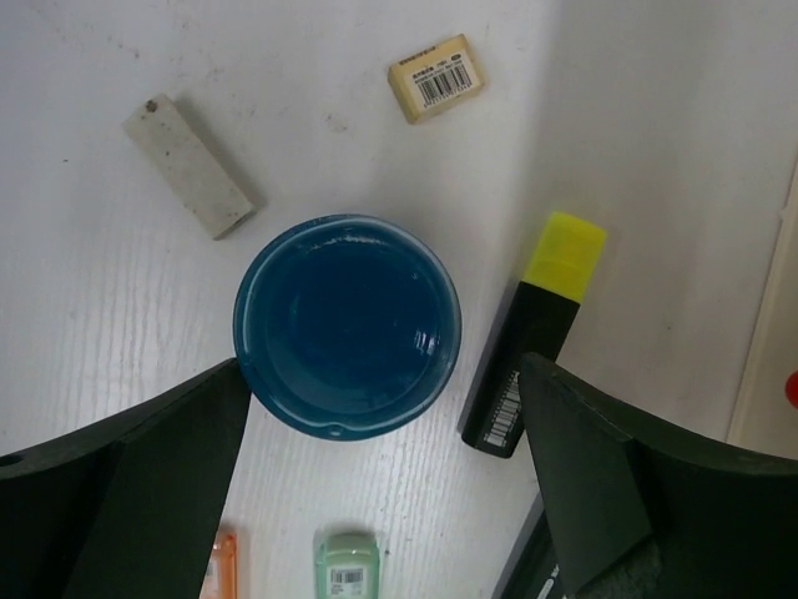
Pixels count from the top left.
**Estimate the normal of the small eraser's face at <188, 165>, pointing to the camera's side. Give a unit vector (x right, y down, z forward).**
x=0.09, y=0.10, z=-0.99

